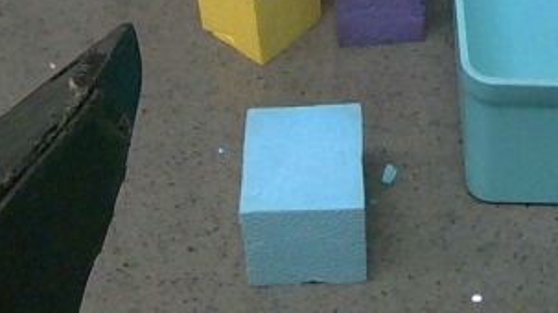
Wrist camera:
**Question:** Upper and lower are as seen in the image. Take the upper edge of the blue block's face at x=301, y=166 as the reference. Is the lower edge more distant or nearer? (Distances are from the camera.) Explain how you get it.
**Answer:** Normal (right, down, forward): (-0.10, -0.60, -0.80)
Result: nearer

